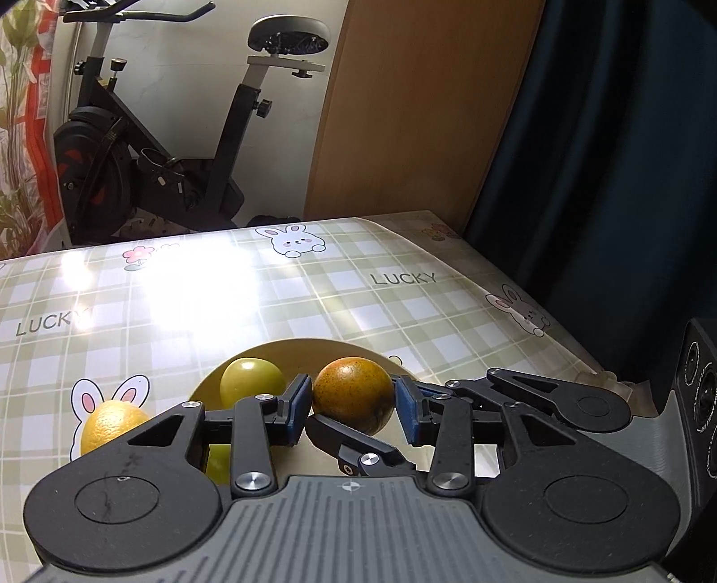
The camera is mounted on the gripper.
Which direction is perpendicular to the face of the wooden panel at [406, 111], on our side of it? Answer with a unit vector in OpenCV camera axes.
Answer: (-0.01, 0.61, -0.79)
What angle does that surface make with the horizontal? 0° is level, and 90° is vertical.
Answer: 90°
